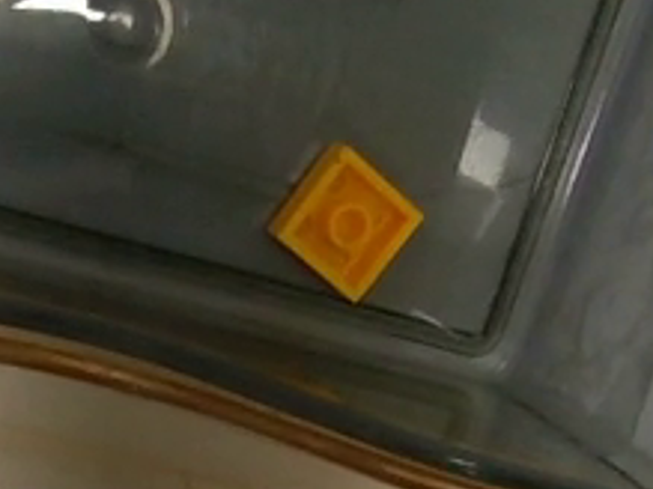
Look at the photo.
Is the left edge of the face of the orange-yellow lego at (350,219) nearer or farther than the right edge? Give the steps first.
Normal (right, down, forward): (0.17, 0.06, -0.98)
Result: nearer
